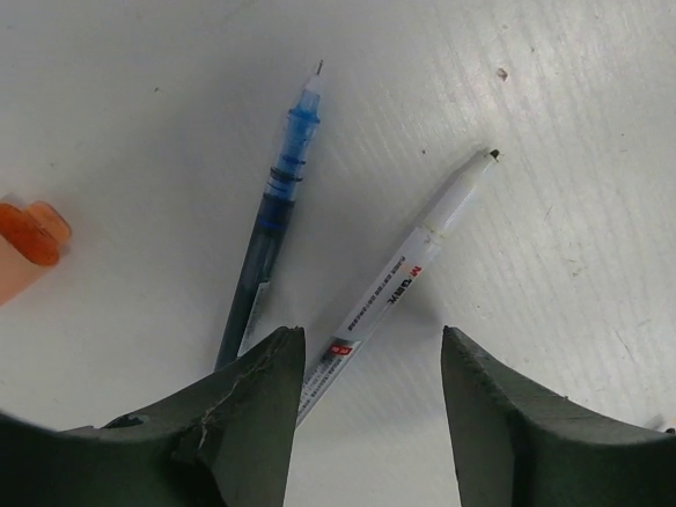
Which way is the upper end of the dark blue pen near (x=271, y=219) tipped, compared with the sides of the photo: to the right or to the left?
to the right
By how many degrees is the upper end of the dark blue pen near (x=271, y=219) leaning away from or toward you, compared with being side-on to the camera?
20 deg toward me
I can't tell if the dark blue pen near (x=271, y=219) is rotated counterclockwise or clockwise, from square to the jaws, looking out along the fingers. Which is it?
clockwise
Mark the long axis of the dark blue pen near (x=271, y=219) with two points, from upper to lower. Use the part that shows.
(x=322, y=62) and (x=224, y=370)
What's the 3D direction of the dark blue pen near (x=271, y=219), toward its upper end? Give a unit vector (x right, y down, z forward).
[0.34, -0.88, -0.33]
